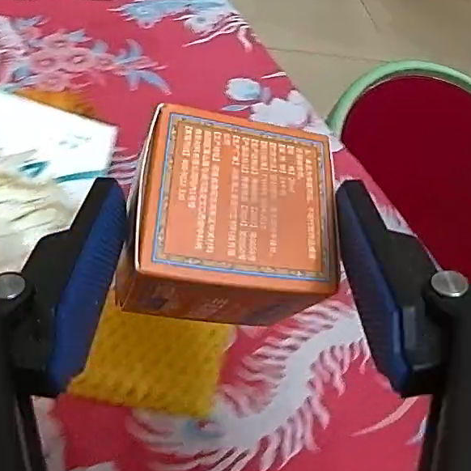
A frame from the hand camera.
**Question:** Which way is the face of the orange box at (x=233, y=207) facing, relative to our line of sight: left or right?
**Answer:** Right.

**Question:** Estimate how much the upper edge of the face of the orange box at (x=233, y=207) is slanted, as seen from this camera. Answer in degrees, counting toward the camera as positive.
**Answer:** -19

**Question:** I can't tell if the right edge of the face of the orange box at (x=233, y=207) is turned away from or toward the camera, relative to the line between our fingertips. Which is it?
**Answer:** Away.

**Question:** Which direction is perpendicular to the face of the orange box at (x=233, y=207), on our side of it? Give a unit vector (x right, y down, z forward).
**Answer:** (0.25, -0.27, -0.93)

